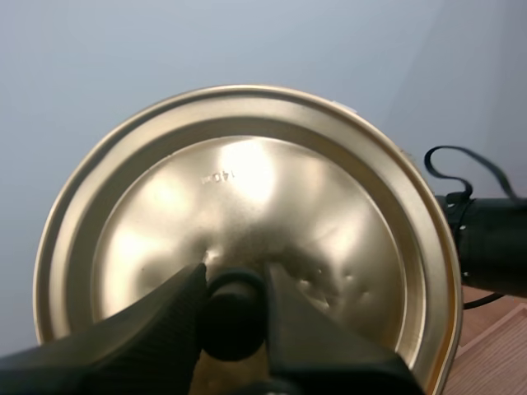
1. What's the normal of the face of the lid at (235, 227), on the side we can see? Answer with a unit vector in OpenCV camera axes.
[-0.05, 0.01, -1.00]
